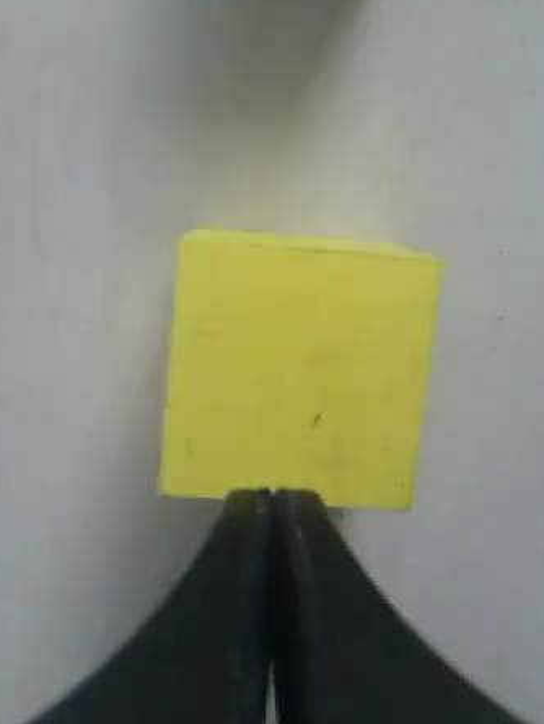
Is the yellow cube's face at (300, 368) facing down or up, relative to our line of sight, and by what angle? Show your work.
Normal (right, down, forward): x=0.02, y=0.15, z=-0.99
Result: 9 degrees down
